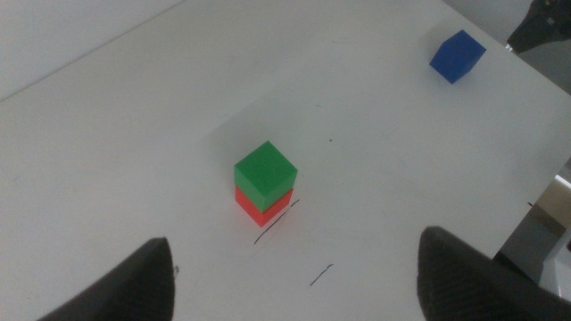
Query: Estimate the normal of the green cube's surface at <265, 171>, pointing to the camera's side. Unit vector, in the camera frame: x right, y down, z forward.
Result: (0.03, -0.34, -0.94)
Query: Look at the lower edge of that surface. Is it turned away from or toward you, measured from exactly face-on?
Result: Toward.
